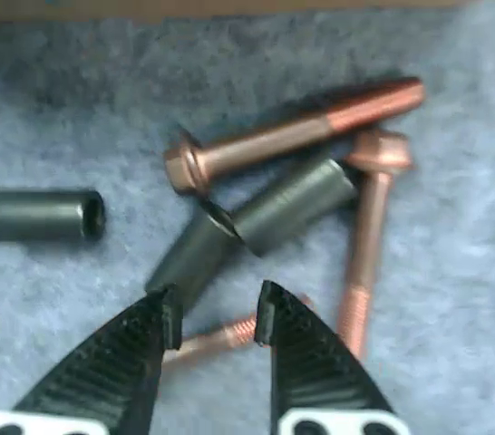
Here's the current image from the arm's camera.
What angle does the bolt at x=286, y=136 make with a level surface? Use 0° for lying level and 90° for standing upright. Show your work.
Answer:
Ends: right x=424, y=89; left x=168, y=176
Axis, left to right (right, down, forward): [0.95, -0.31, -0.02]
Up: [-0.03, 0.27, -0.96]
Result: 5°
